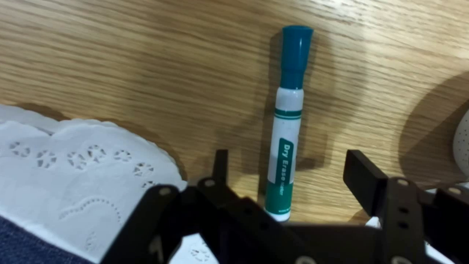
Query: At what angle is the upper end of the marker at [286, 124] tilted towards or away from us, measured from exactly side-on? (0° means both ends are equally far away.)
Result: 22° towards.
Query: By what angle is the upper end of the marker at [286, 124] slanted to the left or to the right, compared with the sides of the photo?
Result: 6° right.
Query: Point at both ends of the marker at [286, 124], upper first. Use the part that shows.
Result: [297, 25] and [276, 220]
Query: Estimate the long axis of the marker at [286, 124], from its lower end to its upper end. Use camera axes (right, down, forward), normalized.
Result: [0.03, -0.93, -0.37]
